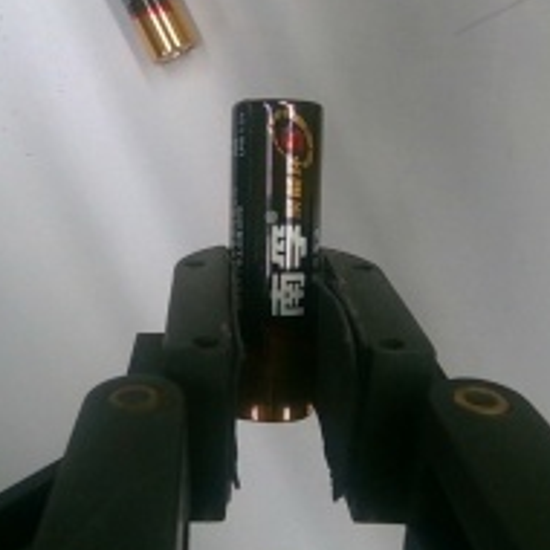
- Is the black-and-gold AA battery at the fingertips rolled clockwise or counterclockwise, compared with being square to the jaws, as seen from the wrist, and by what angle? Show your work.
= Ends: upper [271, 99]; lower [281, 421]
Axis, lower to upper (right, down, forward): [-0.03, -0.99, -0.11]
Fingers: [-0.08, -0.29, 0.95]
Result: 3 degrees counterclockwise
